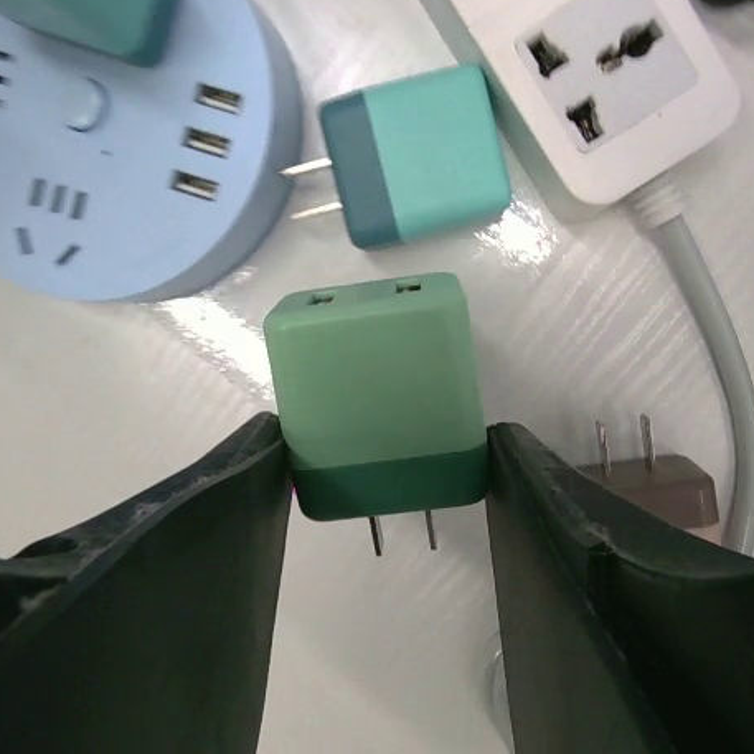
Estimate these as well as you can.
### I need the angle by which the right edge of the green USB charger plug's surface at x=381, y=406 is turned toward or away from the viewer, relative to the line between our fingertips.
Toward by 2 degrees.

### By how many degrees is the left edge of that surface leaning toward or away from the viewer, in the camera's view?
Away by 4 degrees.

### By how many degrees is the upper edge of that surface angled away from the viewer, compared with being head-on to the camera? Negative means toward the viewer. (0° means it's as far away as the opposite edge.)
-21

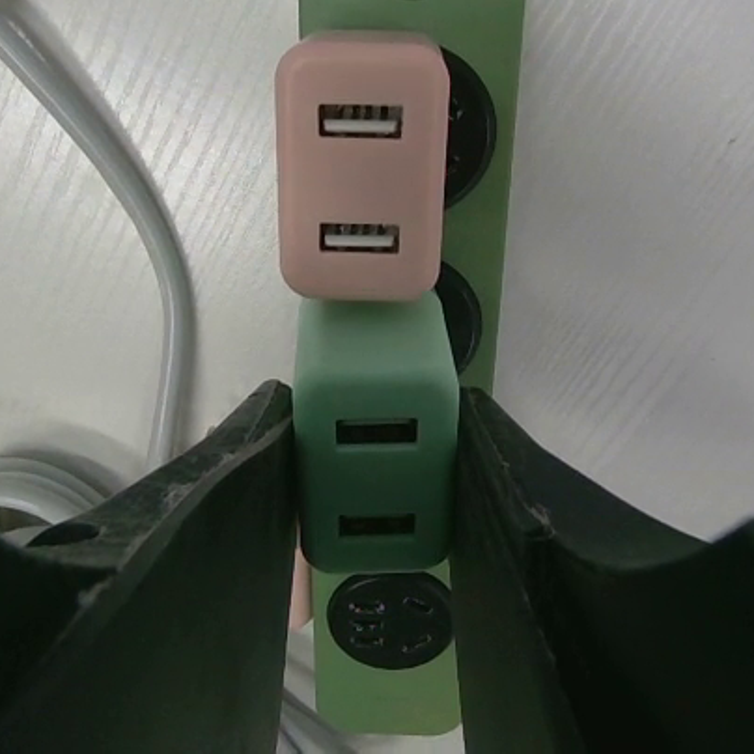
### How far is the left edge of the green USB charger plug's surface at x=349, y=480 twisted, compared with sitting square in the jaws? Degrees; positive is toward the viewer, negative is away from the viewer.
3

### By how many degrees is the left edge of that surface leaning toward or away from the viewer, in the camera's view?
0 degrees.

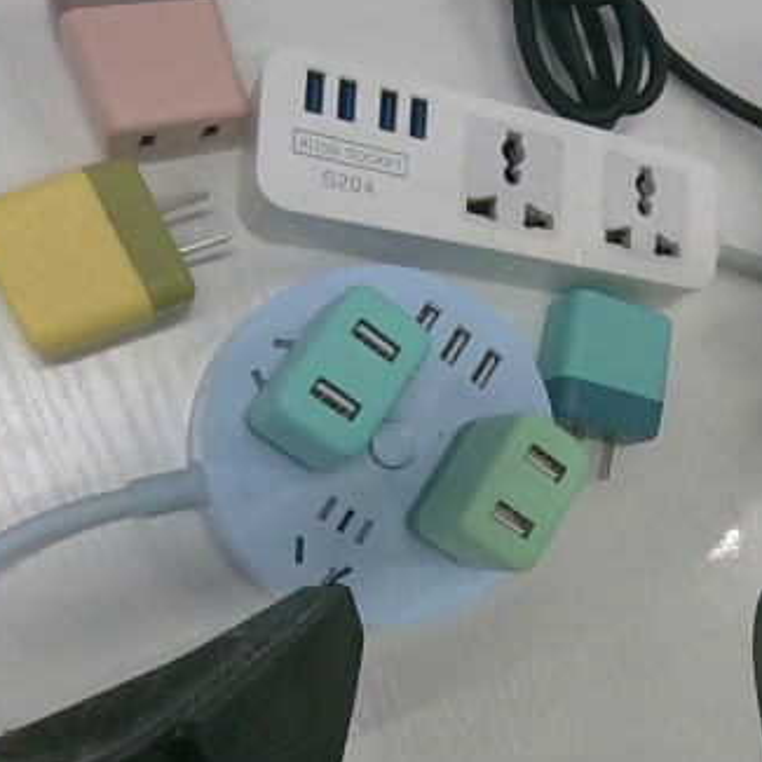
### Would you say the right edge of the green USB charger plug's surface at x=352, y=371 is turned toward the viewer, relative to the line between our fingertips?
Nope.

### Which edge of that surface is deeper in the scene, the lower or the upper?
Upper.

